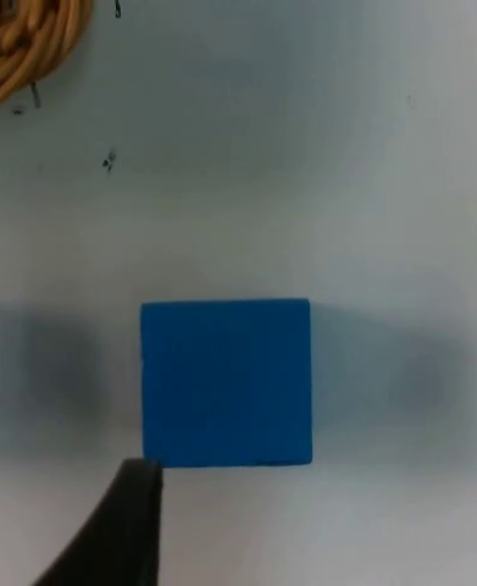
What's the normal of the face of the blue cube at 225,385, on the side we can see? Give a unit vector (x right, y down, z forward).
x=0.01, y=-0.05, z=-1.00

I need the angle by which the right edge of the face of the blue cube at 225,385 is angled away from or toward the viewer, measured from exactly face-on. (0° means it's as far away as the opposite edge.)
0°.

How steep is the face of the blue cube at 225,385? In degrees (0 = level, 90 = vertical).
1°.

